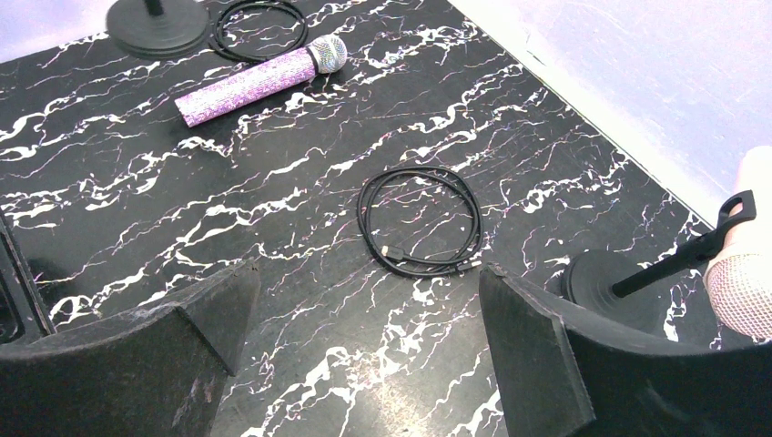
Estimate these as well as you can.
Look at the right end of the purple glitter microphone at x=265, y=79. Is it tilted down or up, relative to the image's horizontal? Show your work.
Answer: Ends: right x=346, y=47; left x=181, y=114
Result: Up.
